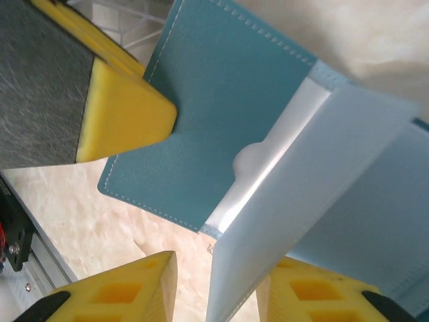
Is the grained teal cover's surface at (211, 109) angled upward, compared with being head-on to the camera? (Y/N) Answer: N
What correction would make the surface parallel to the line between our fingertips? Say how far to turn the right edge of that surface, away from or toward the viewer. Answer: Turn it 1 degree toward the viewer
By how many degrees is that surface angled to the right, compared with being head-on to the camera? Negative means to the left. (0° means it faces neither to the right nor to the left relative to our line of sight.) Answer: 1
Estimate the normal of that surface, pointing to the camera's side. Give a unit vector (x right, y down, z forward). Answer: [0.02, 0.42, -0.91]
